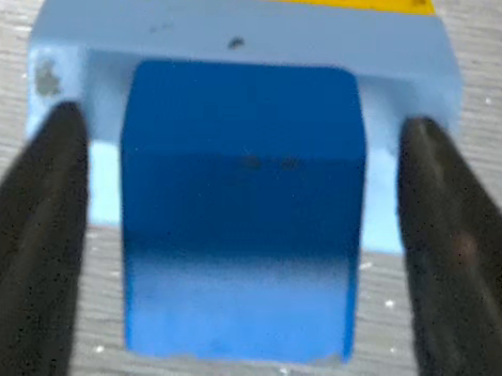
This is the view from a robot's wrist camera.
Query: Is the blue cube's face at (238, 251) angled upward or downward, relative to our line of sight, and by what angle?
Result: Downward by 47°
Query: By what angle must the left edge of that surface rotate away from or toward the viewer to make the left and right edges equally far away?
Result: Turn it toward the viewer by 4°
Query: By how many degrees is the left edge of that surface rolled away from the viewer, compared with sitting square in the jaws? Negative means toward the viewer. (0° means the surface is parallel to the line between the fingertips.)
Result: 3
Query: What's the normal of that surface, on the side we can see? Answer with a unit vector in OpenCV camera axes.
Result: [-0.04, 0.68, -0.73]
